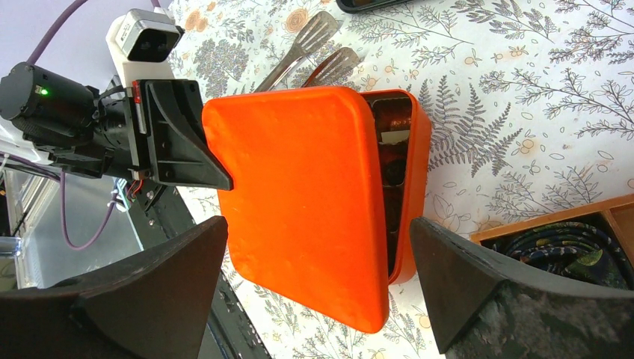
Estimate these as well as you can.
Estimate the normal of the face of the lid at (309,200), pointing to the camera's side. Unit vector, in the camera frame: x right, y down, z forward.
[-0.66, 0.31, -0.68]
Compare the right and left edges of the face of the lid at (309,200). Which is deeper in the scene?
the left edge
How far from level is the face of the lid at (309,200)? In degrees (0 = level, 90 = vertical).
32°
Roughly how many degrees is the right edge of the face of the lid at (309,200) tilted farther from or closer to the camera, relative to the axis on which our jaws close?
41° closer to the camera
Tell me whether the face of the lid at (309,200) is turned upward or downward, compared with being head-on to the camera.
downward
